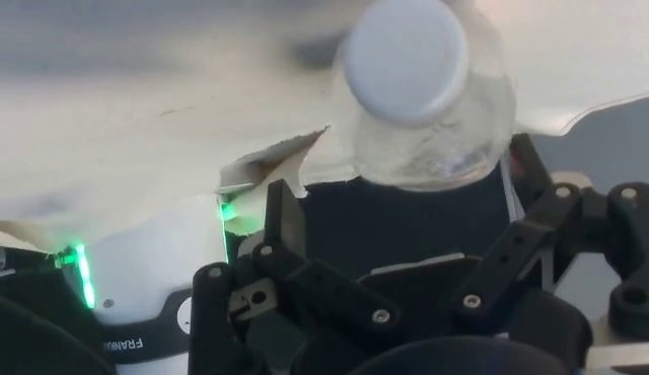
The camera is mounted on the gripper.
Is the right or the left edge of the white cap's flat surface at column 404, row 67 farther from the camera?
Left
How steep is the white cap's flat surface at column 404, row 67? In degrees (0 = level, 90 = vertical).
89°
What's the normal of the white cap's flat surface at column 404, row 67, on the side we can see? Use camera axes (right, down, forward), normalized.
x=-0.28, y=0.02, z=-0.96
